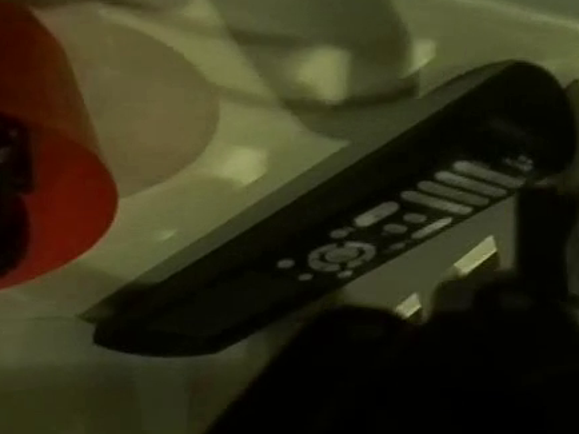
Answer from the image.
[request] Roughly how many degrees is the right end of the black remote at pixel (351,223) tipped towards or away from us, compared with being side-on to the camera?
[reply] 43° towards us
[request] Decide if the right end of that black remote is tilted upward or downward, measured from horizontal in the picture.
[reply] upward
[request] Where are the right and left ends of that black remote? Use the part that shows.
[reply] (569,97) and (108,364)
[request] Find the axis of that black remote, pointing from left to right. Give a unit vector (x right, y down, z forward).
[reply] x=0.62, y=-0.39, z=-0.68
